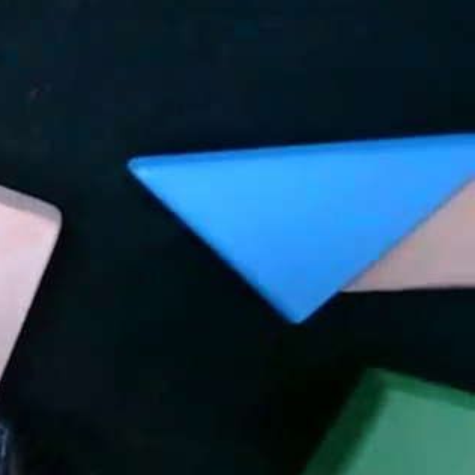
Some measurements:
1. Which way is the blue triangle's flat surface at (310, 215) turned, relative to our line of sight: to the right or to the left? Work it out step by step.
Normal (right, down, forward): (0.23, 0.29, -0.93)
Result: right
